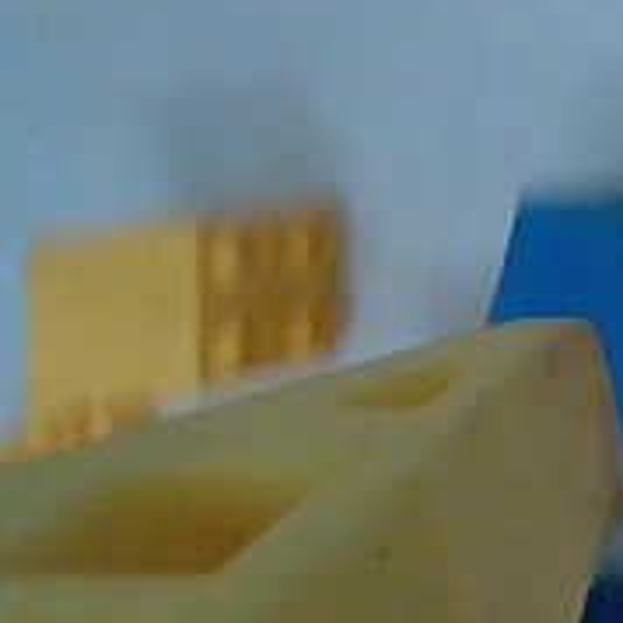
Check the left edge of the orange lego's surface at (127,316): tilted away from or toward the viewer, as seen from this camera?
away
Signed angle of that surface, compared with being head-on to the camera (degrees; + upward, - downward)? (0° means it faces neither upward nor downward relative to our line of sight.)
-8
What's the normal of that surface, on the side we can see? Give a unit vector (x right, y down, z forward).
[-0.67, 0.11, -0.73]
